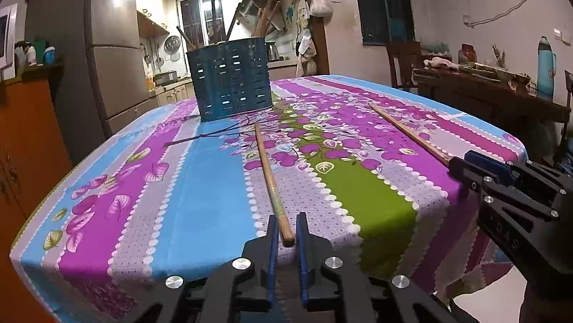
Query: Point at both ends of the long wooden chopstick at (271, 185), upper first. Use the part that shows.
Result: (254, 122) and (290, 247)
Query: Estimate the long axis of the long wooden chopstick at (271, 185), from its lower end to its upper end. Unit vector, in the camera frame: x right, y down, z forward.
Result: [-0.21, -0.43, 0.88]
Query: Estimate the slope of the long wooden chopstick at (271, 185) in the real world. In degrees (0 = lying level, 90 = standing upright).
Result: 0 degrees
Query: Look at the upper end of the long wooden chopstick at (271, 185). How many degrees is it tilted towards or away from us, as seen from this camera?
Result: Away by 65 degrees
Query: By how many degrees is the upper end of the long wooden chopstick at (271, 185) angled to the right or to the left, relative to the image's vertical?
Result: Left by 16 degrees
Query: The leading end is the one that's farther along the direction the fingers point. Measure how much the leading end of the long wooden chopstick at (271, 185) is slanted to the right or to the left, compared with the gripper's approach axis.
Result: Left by 11 degrees
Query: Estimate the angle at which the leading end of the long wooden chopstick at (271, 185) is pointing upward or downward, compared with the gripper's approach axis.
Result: Up by 11 degrees
